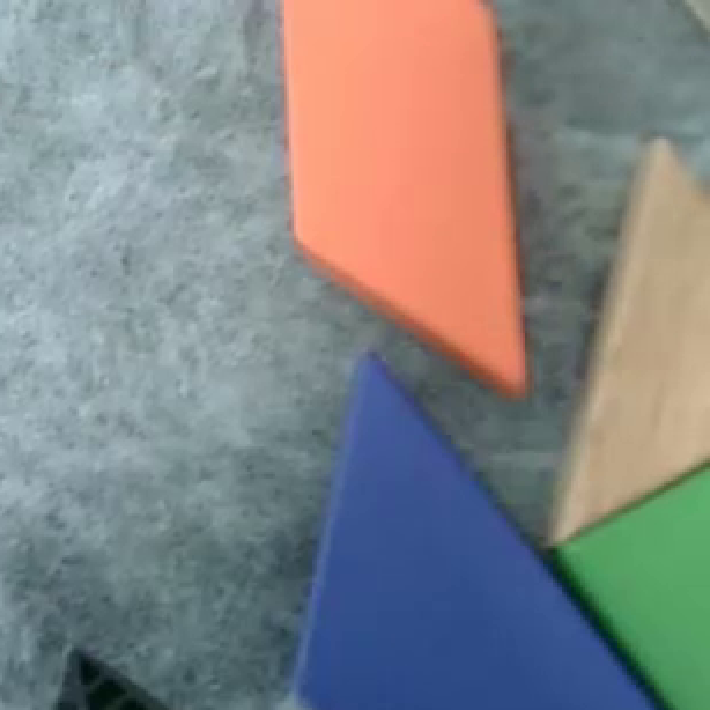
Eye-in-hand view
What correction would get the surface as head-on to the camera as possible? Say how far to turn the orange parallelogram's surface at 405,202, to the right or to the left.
turn it 2 degrees left
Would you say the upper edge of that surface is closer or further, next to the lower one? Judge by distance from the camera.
further
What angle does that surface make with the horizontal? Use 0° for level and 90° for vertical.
2 degrees
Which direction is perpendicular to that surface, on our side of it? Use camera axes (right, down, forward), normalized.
x=0.01, y=-0.28, z=-0.96
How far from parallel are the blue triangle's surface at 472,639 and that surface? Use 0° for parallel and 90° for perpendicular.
2 degrees
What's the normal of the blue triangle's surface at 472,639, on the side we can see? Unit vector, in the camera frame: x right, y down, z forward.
x=-0.02, y=-0.31, z=-0.95
